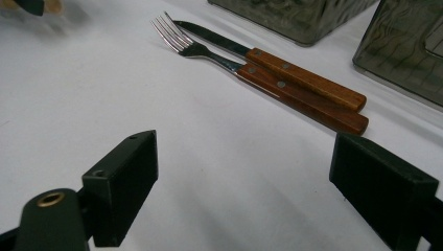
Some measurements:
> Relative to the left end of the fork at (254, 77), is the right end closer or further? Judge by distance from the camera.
Closer.
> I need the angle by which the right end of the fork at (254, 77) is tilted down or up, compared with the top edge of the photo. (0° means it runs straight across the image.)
25 degrees down.
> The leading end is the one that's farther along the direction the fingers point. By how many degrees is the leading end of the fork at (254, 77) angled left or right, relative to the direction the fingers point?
49 degrees left.
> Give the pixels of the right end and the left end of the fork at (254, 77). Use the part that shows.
(364, 129) and (148, 27)
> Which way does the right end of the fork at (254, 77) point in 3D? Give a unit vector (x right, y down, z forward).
x=0.72, y=0.48, z=-0.49
